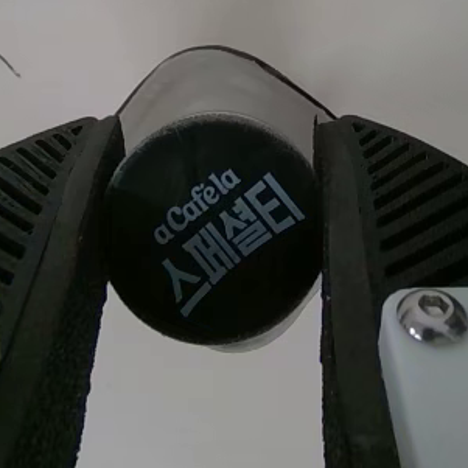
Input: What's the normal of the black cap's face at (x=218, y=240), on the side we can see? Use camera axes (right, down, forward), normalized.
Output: x=-0.06, y=0.32, z=-0.95
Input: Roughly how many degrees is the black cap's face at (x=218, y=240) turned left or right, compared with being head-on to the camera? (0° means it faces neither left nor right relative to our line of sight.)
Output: Left by 5 degrees
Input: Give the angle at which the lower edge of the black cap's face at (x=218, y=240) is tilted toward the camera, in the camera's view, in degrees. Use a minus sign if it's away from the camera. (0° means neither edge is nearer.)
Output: -19
